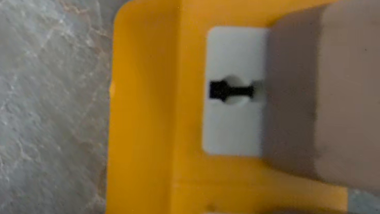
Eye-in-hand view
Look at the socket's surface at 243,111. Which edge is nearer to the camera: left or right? the left edge
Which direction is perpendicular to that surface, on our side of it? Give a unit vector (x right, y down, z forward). x=0.62, y=0.03, z=-0.78
